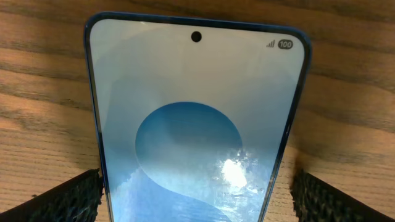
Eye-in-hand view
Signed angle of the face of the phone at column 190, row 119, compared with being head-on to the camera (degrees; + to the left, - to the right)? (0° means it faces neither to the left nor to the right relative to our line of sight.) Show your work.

Normal (right, down, forward): [-0.03, 0.39, -0.92]
Result: 4

